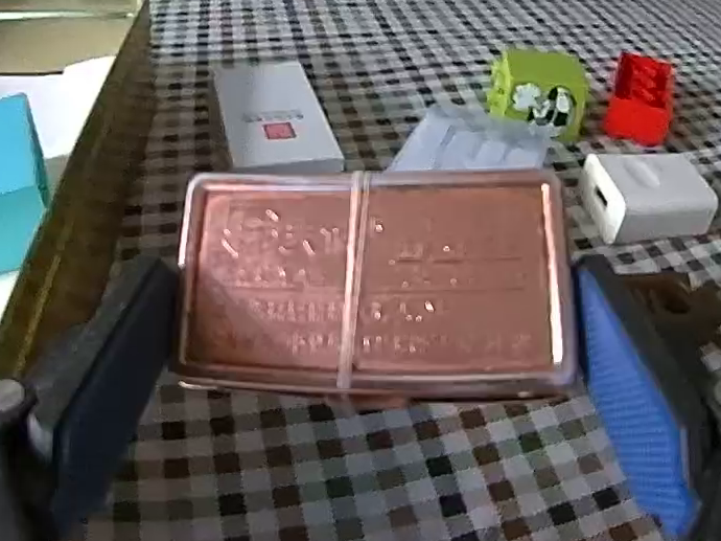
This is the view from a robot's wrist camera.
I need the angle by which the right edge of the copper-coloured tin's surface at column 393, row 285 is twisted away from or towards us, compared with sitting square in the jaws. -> 8 degrees towards us
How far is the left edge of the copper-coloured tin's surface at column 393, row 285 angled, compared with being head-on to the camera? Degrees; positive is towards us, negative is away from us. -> -5
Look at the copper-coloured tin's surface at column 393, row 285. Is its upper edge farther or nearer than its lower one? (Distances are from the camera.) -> farther
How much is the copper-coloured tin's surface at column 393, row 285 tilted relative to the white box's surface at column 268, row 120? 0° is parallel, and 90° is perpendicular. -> 32 degrees
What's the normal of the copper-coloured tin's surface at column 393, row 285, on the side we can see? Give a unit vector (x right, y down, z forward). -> (-0.14, -0.26, -0.96)
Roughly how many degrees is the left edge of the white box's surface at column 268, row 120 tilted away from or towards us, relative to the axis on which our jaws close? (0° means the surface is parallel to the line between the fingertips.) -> 4 degrees towards us
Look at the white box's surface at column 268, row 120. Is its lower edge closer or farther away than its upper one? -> closer
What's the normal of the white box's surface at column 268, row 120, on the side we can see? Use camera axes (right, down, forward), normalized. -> (0.08, -0.70, -0.71)
